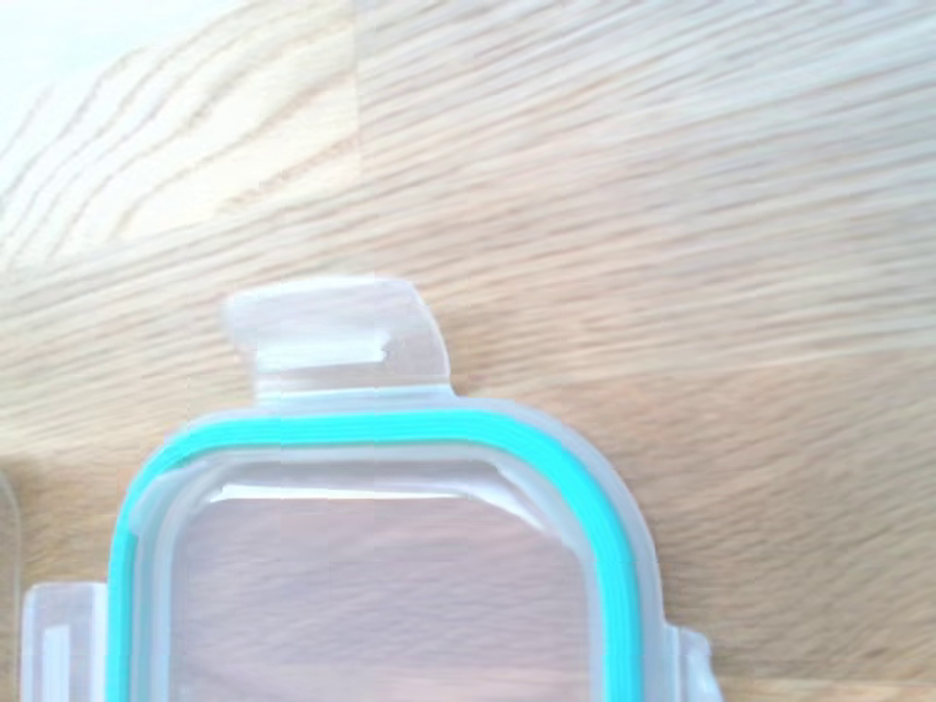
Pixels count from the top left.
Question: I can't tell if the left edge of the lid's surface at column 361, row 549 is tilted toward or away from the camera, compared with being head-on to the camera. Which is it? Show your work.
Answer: Normal (right, down, forward): [-0.47, -0.09, -0.88]
Result: Away.

